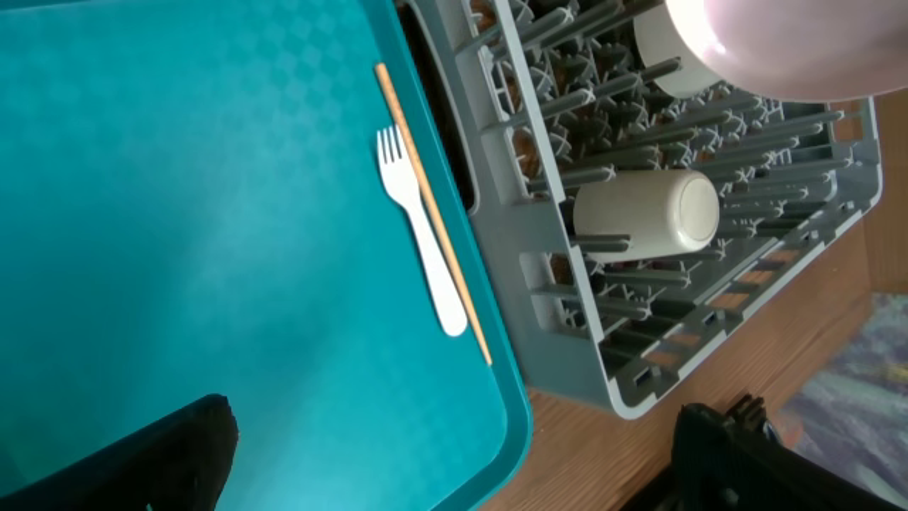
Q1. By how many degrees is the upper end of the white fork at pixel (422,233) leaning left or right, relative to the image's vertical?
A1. left by 21 degrees

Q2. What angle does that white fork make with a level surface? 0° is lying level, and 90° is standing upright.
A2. 1 degree

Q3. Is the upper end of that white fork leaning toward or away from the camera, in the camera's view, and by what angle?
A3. toward by 9 degrees

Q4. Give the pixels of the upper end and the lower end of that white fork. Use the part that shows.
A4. (383,129) and (461,334)

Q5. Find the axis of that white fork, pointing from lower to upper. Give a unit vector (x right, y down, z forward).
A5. (-0.34, -0.92, -0.21)

